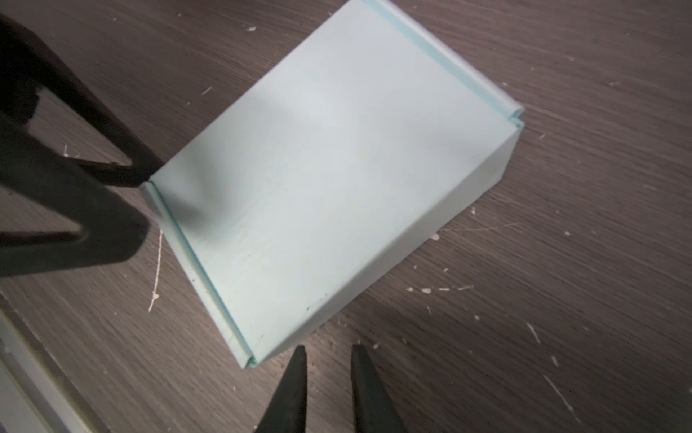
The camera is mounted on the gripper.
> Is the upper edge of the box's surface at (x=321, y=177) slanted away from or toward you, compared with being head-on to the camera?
away
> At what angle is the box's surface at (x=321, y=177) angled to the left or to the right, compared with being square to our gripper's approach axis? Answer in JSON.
{"direction": "left", "degrees": 13}
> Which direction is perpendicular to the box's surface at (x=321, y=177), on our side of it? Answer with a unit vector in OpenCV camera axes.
x=-0.10, y=-0.22, z=-0.97
